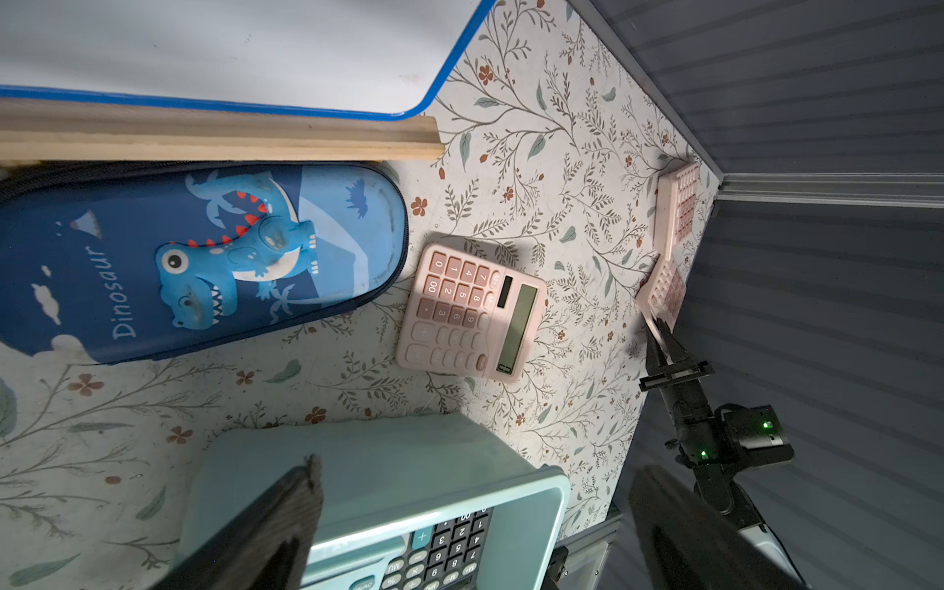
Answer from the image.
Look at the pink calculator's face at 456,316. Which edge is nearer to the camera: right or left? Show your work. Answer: Normal (right, down, forward): [0.45, 0.23, -0.86]
Result: left
